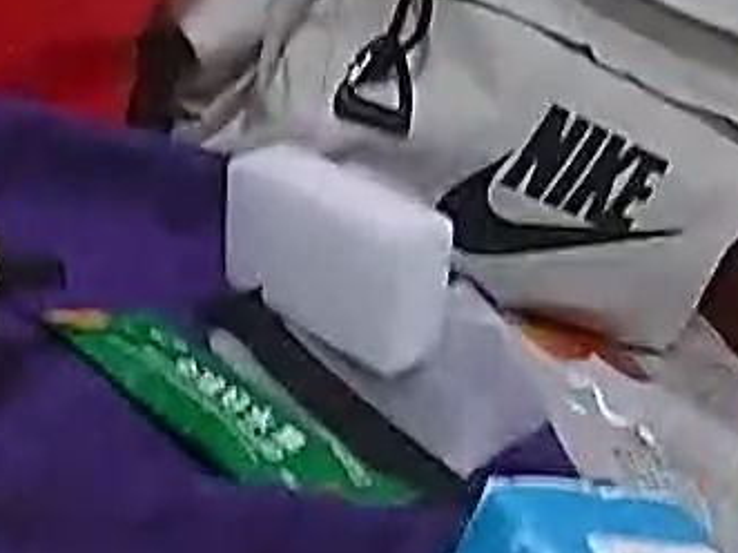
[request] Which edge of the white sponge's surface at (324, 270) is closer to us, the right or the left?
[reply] The right edge
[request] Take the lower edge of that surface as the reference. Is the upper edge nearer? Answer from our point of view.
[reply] Yes
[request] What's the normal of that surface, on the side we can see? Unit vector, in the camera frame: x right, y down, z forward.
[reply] x=-0.59, y=0.16, z=-0.79
